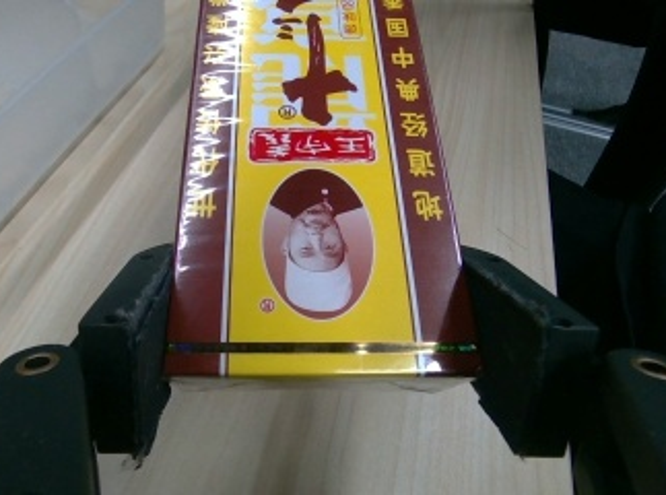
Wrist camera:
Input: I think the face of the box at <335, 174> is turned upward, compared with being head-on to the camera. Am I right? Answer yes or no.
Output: yes
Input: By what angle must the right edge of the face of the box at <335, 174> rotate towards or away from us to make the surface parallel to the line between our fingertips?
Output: turn it 1 deg towards us
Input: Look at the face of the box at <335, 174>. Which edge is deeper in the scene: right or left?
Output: the right edge
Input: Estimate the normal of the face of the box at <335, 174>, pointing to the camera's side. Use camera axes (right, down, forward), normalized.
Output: x=0.14, y=-0.49, z=-0.86
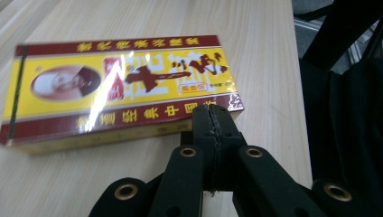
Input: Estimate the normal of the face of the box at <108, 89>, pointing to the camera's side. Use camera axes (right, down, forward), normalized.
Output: x=0.15, y=-0.40, z=-0.90
